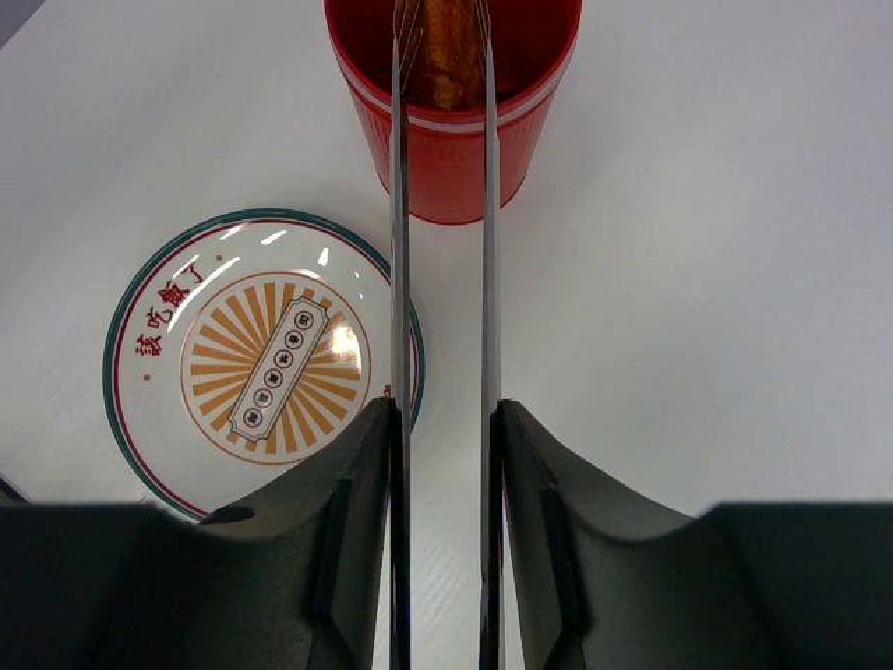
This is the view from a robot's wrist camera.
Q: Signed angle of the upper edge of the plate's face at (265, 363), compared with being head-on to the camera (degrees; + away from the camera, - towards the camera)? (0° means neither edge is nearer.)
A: 2
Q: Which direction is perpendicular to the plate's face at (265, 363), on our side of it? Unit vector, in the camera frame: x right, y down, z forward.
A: x=0.00, y=-0.09, z=-1.00
